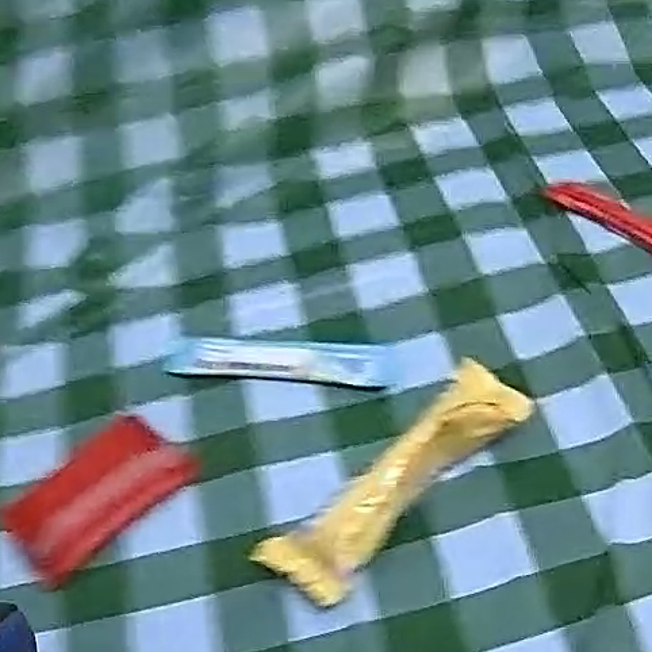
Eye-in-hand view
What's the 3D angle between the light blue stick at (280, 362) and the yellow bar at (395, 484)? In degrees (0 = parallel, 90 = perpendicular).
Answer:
59°
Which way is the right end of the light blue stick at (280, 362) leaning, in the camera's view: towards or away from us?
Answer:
towards us
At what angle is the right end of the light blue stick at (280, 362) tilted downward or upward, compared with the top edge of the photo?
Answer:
4° downward
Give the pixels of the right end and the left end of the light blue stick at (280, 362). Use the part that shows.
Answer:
(395, 370) and (166, 355)
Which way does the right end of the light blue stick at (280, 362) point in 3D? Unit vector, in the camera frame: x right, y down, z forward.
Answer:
x=0.95, y=0.05, z=-0.30
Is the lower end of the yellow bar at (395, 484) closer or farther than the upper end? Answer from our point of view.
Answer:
closer
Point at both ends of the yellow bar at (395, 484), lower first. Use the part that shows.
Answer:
(285, 595) and (504, 372)
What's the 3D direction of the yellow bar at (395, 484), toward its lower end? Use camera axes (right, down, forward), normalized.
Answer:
x=-0.69, y=0.62, z=-0.39
